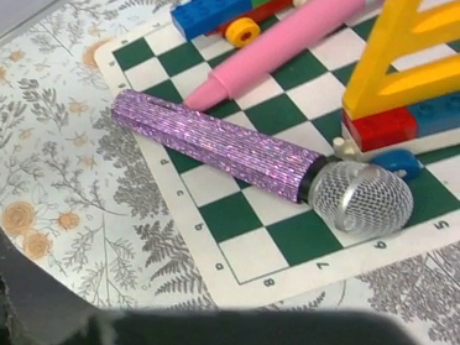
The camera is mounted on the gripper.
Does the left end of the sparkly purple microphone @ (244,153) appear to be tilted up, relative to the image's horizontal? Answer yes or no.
Yes
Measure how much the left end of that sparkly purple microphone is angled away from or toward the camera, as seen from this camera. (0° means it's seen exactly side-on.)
Away by 27°
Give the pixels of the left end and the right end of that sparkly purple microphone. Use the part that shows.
(115,100) and (407,220)
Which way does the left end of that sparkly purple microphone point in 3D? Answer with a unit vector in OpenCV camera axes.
x=-0.80, y=-0.40, z=0.44
